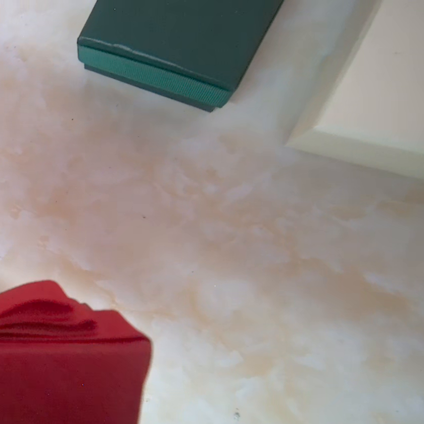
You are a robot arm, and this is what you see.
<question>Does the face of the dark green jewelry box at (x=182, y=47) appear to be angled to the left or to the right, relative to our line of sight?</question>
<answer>right</answer>
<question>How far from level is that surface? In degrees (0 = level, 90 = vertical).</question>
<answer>3 degrees</answer>
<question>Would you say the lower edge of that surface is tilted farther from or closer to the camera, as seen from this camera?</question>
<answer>closer</answer>
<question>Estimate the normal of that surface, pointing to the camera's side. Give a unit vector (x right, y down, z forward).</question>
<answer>x=0.25, y=-0.08, z=-0.96</answer>
